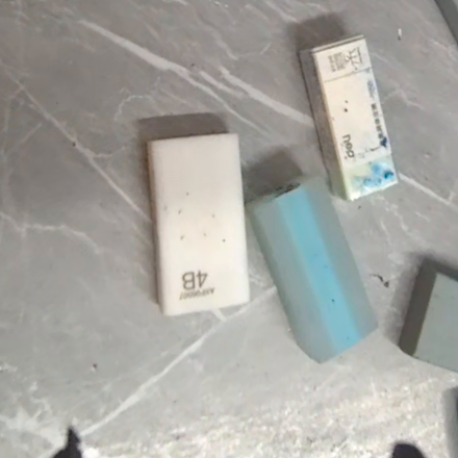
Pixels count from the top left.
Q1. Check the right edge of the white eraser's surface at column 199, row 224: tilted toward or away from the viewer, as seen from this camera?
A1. Away from the viewer.

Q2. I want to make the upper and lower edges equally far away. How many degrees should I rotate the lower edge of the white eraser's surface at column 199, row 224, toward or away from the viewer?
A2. Turn it toward the viewer by 8°.

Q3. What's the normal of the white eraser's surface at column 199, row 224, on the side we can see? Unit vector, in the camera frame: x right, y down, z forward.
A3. x=0.27, y=0.13, z=-0.95

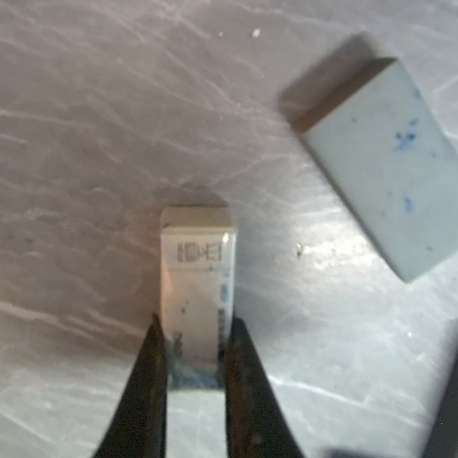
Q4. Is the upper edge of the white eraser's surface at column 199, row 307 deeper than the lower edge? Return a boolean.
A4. False

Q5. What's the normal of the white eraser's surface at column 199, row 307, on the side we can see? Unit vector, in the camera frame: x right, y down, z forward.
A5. x=0.05, y=0.36, z=-0.93

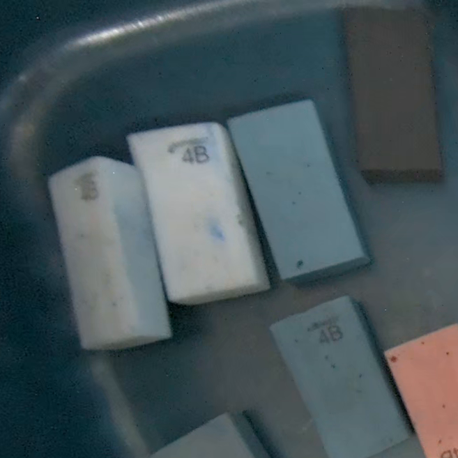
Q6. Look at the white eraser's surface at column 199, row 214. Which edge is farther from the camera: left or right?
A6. The left edge.

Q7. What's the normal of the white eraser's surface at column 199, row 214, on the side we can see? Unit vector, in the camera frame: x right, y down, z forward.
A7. x=-0.42, y=-0.24, z=-0.88

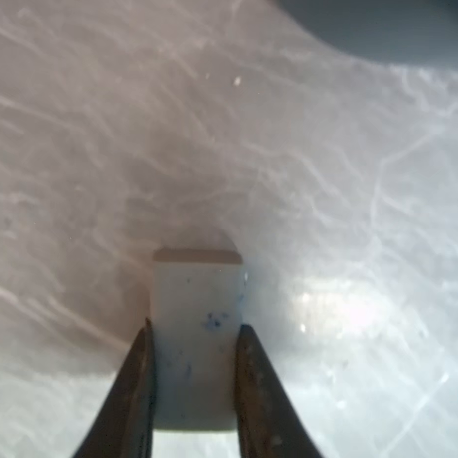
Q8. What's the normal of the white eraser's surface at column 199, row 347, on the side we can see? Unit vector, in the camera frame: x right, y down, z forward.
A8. x=0.06, y=0.19, z=-0.98

